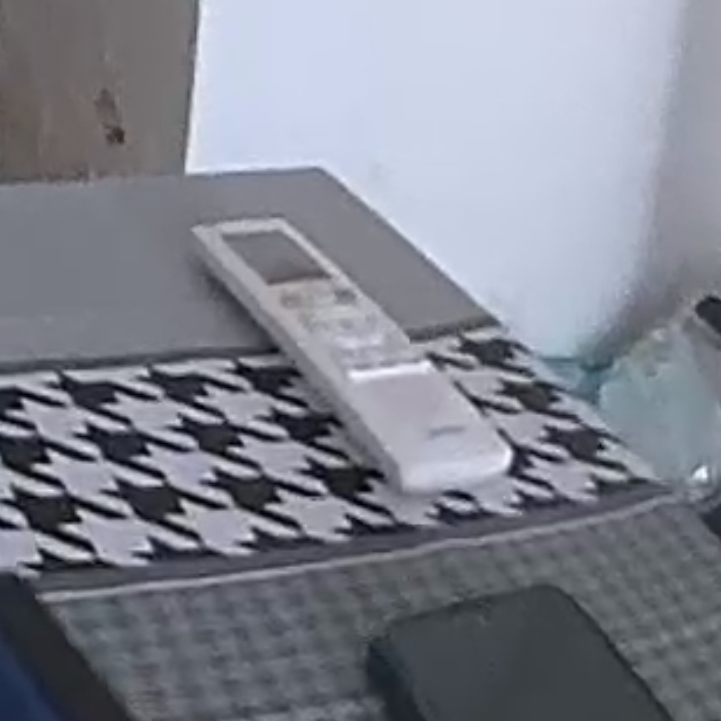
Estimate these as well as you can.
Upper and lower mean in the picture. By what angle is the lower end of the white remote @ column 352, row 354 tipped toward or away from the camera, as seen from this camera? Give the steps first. Ends: lower column 484, row 503; upper column 212, row 209
Axis, upper to lower (right, down, forward): x=0.49, y=0.48, z=-0.72
Result: 48° toward.
